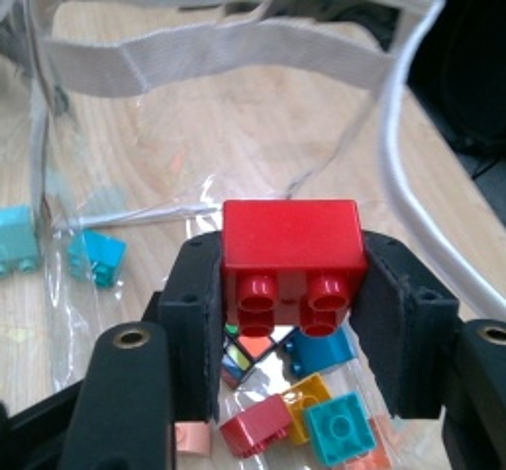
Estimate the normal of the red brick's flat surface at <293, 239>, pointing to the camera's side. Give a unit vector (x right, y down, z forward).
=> x=0.02, y=-0.55, z=-0.83
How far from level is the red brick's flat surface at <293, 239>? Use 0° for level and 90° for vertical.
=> 15 deg
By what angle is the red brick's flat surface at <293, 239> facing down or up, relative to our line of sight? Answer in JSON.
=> {"direction": "up", "degrees": 33}
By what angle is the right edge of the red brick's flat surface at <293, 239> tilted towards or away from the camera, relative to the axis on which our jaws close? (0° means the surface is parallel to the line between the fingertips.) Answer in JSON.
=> {"direction": "away", "degrees": 1}
